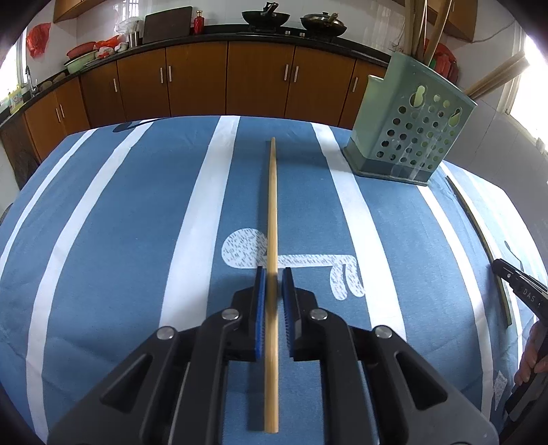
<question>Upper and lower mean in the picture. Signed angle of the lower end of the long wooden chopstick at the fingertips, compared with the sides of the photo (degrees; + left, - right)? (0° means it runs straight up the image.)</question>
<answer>0</answer>
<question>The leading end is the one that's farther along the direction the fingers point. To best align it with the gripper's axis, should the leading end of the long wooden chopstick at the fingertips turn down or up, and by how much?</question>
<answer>Turn it down by 35°.</answer>
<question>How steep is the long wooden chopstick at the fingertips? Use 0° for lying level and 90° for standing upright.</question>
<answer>1°.</answer>
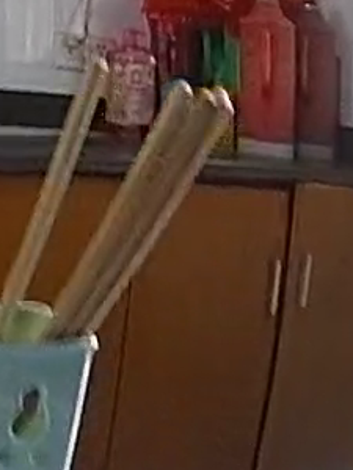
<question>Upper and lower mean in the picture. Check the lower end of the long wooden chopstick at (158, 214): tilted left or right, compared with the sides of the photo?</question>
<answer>Left.</answer>
